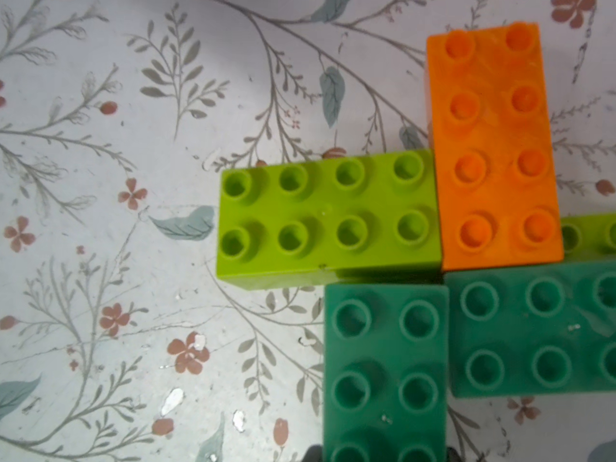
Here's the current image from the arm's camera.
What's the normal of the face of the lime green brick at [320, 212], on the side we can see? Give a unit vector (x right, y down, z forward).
(-0.36, -0.18, -0.91)

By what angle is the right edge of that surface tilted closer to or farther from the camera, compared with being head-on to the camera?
20° closer.

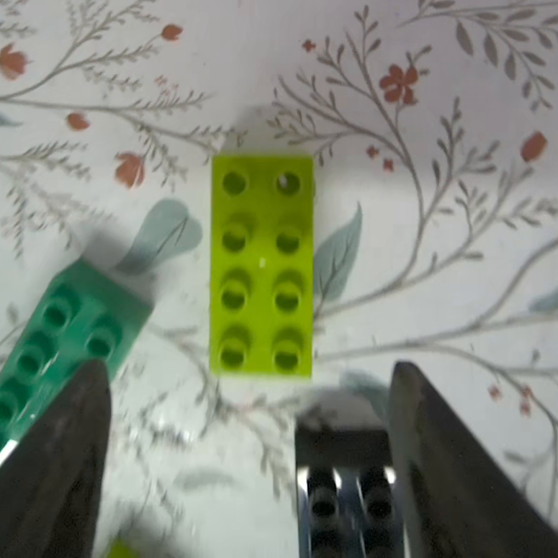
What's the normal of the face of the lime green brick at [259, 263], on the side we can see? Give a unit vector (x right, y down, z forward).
(0.04, 0.31, -0.95)

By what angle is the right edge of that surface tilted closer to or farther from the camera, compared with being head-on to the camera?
0°.

